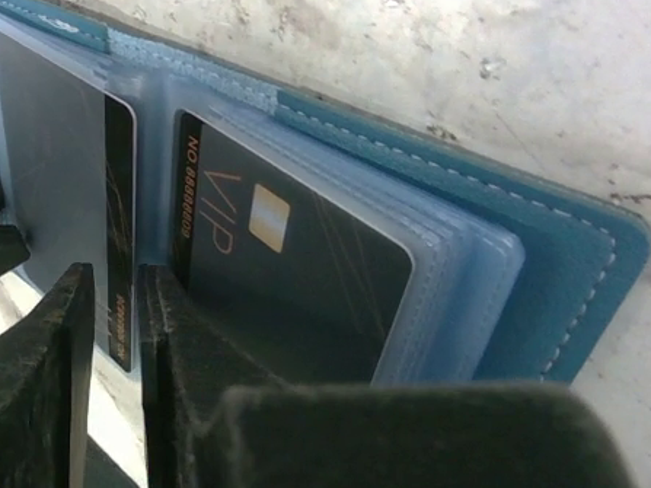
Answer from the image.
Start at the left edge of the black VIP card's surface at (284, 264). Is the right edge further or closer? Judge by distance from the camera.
Closer.
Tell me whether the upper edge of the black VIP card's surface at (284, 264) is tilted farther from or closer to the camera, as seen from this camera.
Closer.
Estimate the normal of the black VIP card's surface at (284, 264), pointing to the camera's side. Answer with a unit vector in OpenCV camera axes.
x=-0.61, y=0.38, z=-0.70
